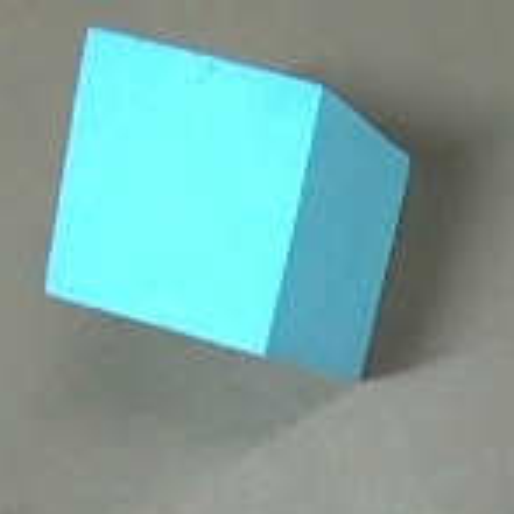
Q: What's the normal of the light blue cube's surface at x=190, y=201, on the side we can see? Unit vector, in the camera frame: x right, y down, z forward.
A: [-0.42, -0.16, -0.90]
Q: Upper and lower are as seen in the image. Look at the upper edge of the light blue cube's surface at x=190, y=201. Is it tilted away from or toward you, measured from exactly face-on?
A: Away.
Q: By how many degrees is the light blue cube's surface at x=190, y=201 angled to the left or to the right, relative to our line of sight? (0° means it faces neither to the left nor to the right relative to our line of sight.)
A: Left by 28 deg.
